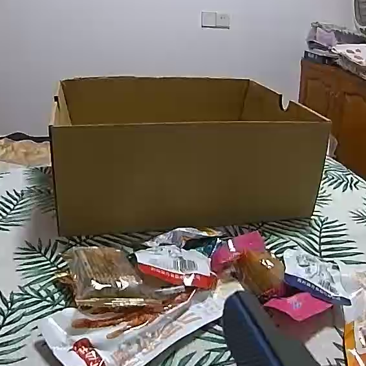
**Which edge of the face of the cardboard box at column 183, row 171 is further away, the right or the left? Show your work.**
Normal (right, down, forward): x=0.25, y=0.48, z=-0.84
Result: The right edge.

